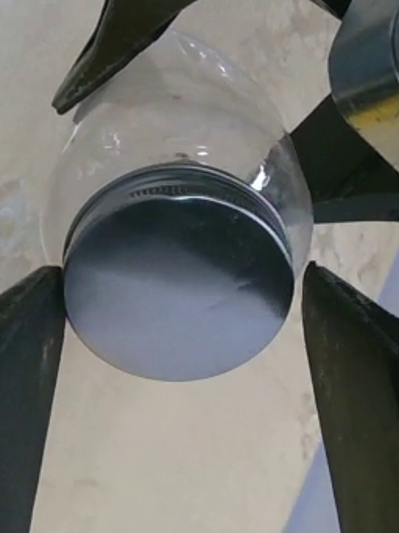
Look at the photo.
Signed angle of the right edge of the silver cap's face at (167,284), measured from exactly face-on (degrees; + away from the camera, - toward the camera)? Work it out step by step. Normal (right, down, forward): x=0.06, y=0.57, z=-0.82
Result: 1
